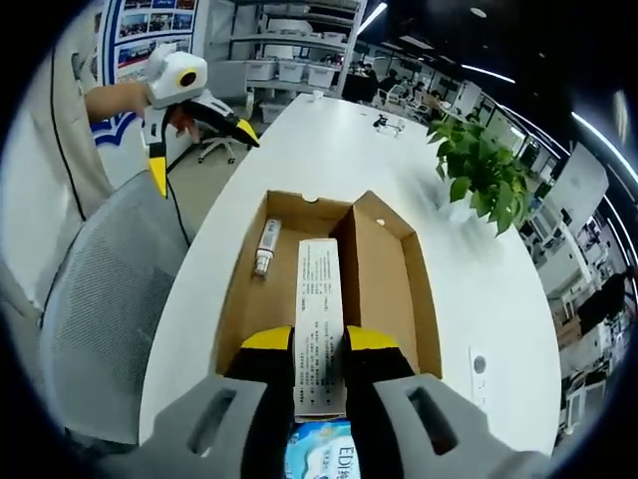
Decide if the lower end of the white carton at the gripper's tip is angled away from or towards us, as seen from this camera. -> towards
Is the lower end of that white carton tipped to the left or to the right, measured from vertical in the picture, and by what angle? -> 2 degrees right
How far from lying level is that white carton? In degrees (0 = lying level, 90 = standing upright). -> 3 degrees
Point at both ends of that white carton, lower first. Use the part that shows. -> x=322, y=420 and x=317, y=239
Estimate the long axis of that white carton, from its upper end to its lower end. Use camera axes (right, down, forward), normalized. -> [0.02, 0.73, -0.68]
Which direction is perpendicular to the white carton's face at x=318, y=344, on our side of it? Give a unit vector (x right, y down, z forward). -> [-0.01, -0.68, -0.73]
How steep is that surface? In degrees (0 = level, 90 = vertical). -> 12 degrees
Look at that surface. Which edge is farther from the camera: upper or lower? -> upper
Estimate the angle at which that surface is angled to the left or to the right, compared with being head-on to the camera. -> 1 degree left
